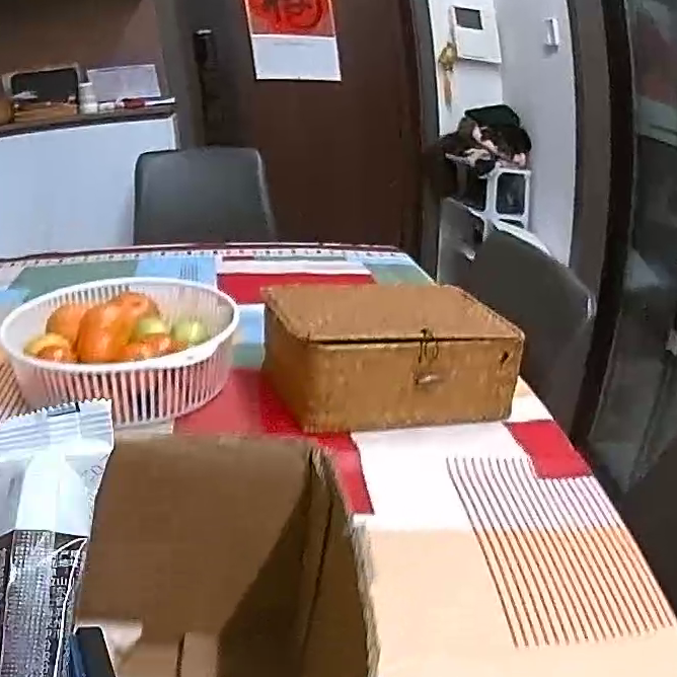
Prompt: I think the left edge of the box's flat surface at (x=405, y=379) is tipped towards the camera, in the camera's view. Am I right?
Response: Yes.

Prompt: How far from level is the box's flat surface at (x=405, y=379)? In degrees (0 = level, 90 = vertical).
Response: 88°.

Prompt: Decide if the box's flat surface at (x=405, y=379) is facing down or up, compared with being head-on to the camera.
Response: Down.

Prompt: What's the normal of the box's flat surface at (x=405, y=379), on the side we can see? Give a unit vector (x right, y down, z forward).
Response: x=0.35, y=0.34, z=-0.87

